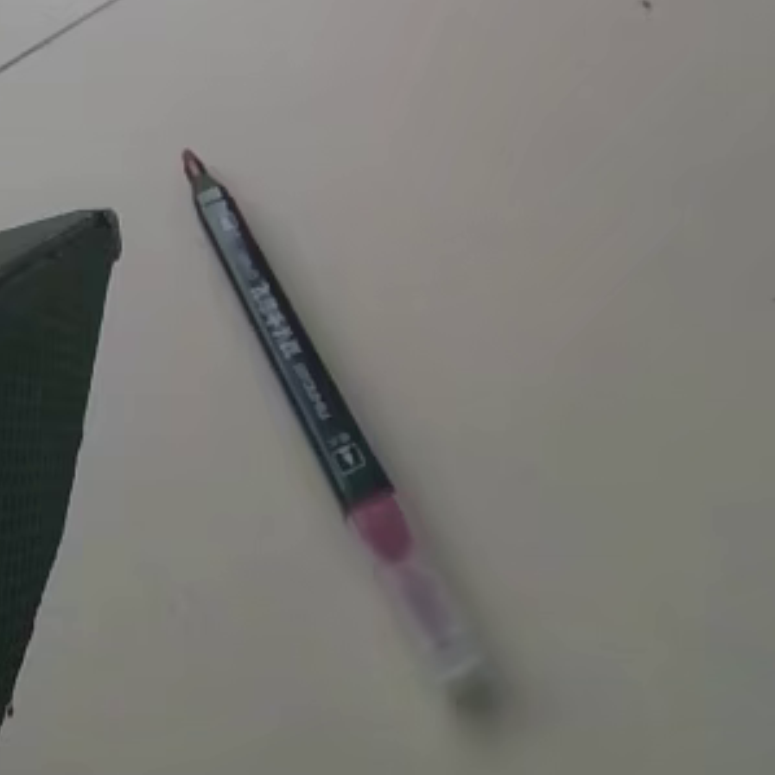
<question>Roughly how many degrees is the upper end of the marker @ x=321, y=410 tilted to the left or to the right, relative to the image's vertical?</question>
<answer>27 degrees left</answer>
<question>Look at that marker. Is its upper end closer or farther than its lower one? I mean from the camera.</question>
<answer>Farther</answer>
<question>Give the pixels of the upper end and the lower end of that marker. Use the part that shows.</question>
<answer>x=187, y=150 and x=469, y=695</answer>
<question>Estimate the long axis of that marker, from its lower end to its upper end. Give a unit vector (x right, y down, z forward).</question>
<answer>[-0.46, -0.79, 0.42]</answer>
